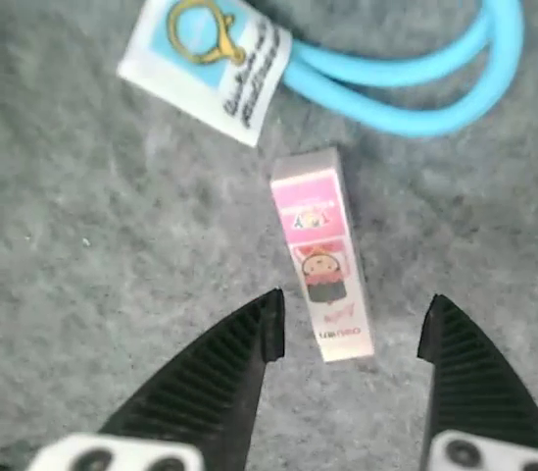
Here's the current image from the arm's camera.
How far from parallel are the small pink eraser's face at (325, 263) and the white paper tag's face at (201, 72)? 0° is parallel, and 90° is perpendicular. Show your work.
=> Normal (right, down, forward): [-0.12, 0.51, -0.85]
Other normal: [0.35, 0.11, -0.93]
Result: 36 deg
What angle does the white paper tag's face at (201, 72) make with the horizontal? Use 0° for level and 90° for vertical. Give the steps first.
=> Normal (right, down, forward): [0.35, 0.11, -0.93]
Up: [-0.14, 0.46, -0.88]
Result: 35 deg
